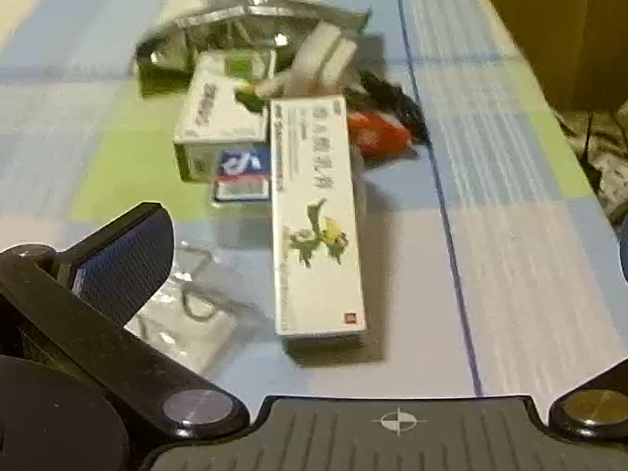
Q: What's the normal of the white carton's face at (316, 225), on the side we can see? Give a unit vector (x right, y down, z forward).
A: x=-0.07, y=-0.40, z=-0.91
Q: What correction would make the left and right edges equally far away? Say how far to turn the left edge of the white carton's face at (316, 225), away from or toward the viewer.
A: turn it toward the viewer by 4°
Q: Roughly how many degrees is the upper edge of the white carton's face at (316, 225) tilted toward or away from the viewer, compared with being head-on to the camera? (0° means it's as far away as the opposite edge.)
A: away by 25°
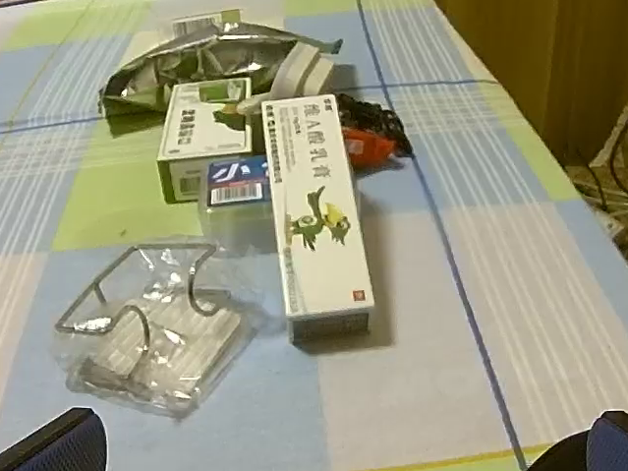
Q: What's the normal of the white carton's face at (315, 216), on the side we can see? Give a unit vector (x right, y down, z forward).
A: x=-0.03, y=-0.52, z=-0.85
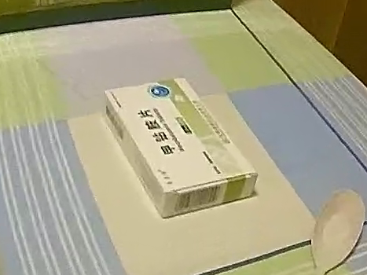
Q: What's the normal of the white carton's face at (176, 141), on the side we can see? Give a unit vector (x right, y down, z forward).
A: x=0.14, y=-0.76, z=-0.63
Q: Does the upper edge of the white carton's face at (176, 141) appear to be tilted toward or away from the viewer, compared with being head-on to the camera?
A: away
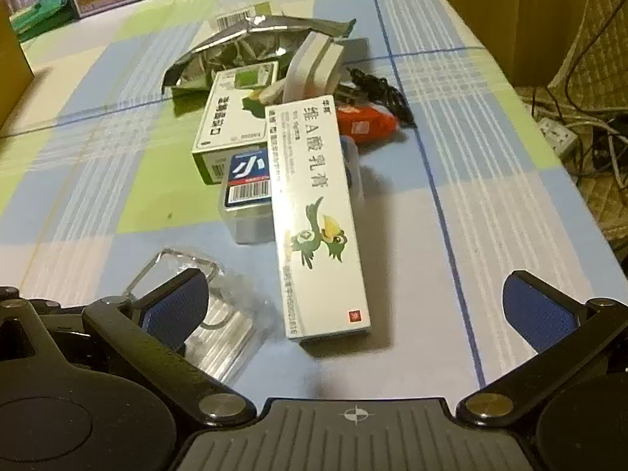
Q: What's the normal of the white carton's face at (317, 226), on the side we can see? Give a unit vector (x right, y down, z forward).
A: x=-0.17, y=-0.28, z=-0.94
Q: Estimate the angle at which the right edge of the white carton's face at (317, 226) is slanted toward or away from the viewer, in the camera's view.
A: toward by 10°
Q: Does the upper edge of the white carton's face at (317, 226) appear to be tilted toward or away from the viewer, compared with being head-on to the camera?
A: away
